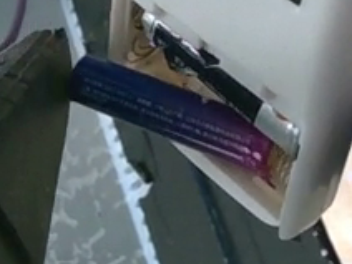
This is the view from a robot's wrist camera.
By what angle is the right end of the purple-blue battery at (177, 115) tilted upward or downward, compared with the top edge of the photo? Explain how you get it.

Ends: right (283, 159); left (72, 72)
Result: 22° down

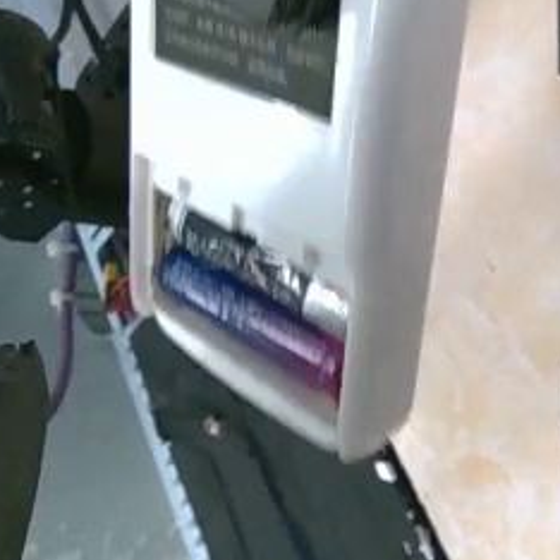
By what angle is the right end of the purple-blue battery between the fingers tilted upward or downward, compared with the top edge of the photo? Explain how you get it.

Ends: right (348, 379); left (160, 262)
Result: 32° down

